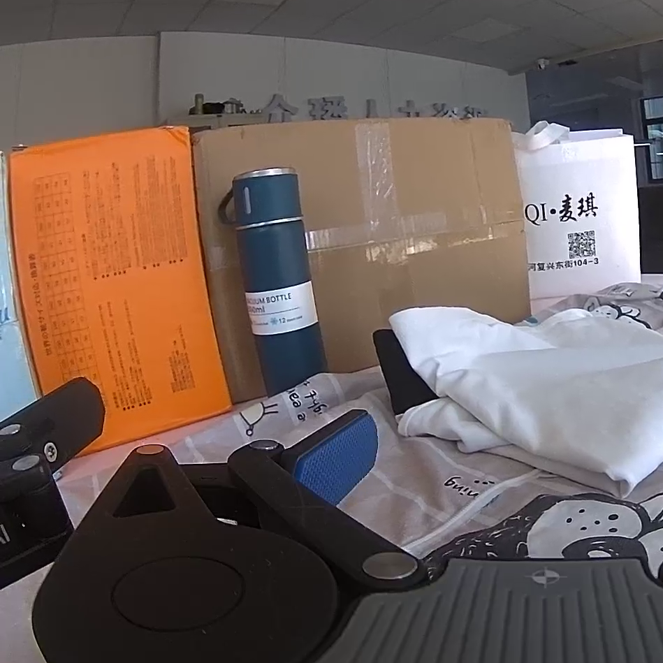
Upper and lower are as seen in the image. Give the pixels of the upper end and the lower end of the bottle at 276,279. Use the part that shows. 258,169 and 301,387
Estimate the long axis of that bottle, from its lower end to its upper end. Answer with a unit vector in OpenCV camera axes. x=-0.22, y=-0.96, z=-0.18
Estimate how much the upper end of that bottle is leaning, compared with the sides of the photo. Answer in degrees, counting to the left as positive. 11
